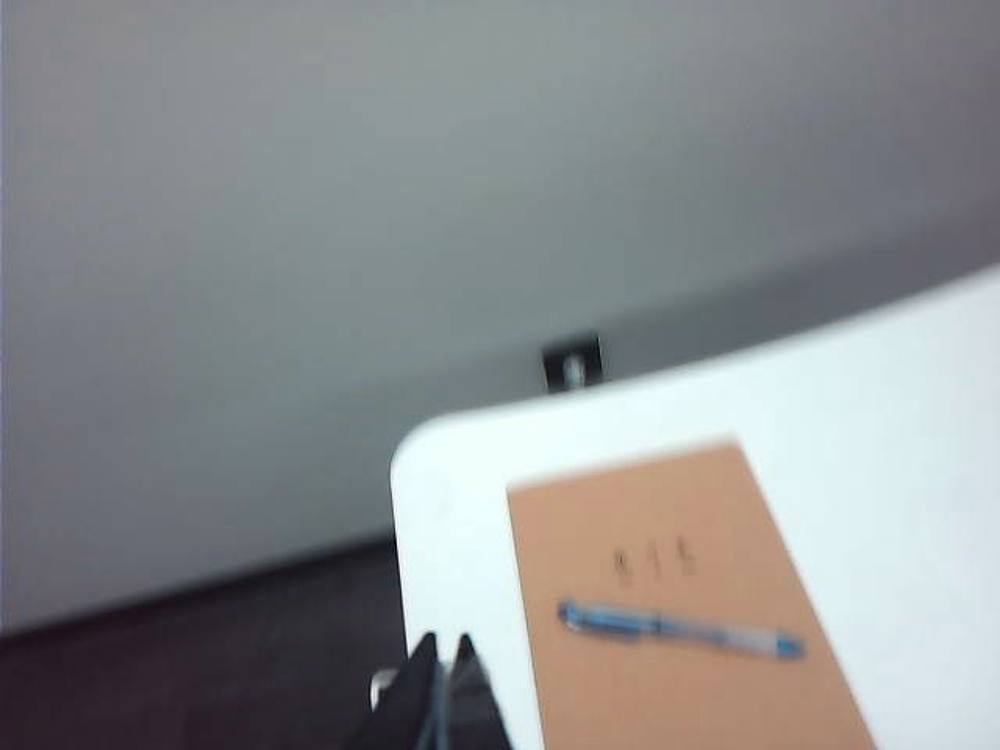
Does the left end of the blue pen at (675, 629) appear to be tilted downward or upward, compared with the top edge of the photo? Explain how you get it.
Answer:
Ends: left (557, 611); right (803, 647)
Result: Up
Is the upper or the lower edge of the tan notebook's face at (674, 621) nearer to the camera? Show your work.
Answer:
Normal (right, down, forward): [-0.19, -0.69, -0.70]
Result: Lower
